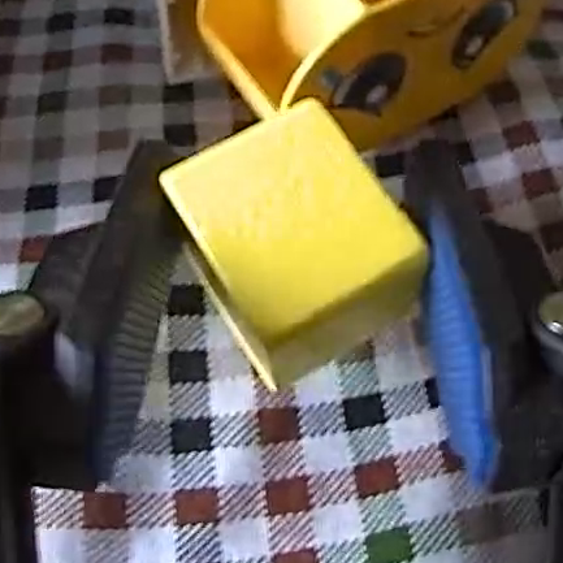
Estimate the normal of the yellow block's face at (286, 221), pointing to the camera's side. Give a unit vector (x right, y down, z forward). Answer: x=-0.04, y=-0.37, z=-0.93
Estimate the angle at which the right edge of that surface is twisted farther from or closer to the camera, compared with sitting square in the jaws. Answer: 3 deg closer.
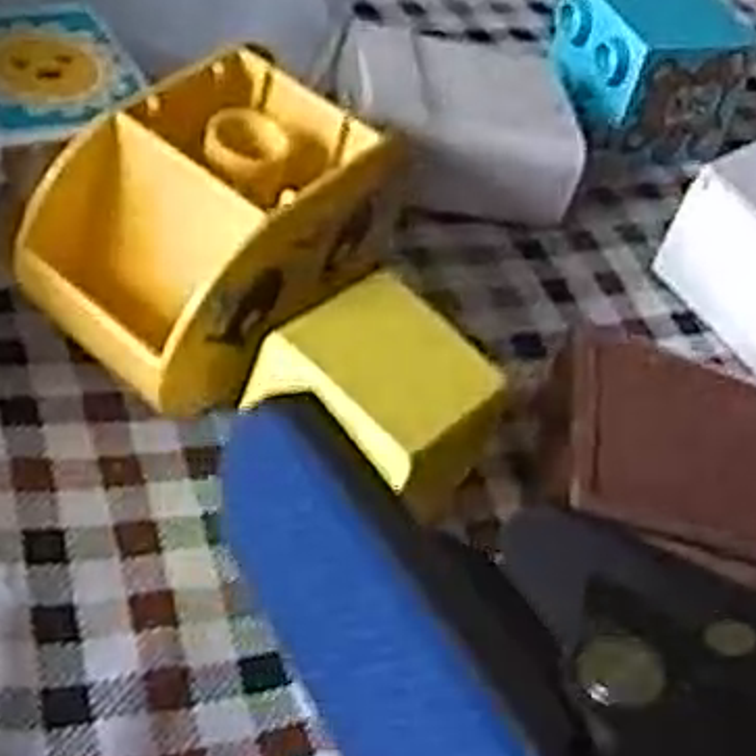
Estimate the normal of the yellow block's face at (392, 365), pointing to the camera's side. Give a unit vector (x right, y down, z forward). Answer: x=0.30, y=-0.66, z=-0.68
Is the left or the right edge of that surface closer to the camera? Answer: Left.
